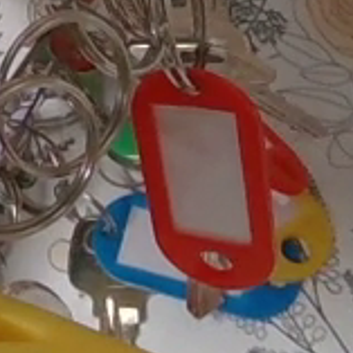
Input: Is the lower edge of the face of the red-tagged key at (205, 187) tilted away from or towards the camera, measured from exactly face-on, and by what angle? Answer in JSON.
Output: {"direction": "away", "degrees": 19}
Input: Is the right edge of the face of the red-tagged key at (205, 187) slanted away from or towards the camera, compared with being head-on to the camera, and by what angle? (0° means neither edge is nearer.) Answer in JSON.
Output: {"direction": "towards", "degrees": 7}
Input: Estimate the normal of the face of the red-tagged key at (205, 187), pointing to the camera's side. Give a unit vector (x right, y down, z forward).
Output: (-0.15, 0.32, -0.94)
